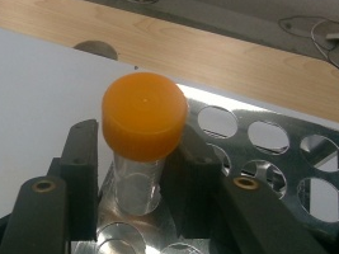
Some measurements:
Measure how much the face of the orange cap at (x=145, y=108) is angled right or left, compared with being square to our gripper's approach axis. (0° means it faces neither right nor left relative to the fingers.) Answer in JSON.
{"direction": "left", "degrees": 7}
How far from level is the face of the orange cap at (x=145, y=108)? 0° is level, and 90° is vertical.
11°
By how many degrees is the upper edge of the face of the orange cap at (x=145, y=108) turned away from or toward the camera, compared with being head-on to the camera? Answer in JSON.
{"direction": "away", "degrees": 29}
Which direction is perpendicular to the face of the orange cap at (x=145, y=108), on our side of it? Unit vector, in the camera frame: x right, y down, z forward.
x=0.11, y=-0.42, z=-0.90
